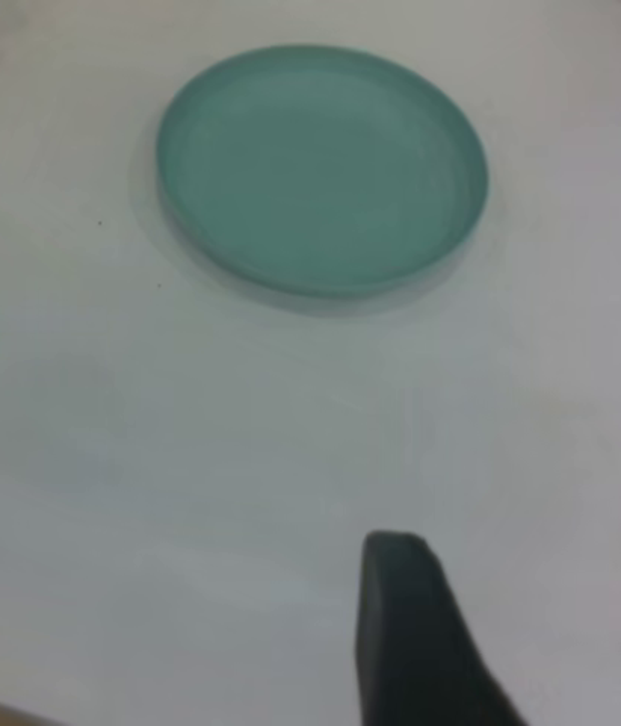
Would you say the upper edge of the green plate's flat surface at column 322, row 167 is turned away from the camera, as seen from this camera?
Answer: Yes
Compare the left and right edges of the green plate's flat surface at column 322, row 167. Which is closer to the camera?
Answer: The left edge
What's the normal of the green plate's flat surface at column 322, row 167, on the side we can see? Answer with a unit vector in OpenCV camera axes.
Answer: x=0.15, y=-0.51, z=-0.85
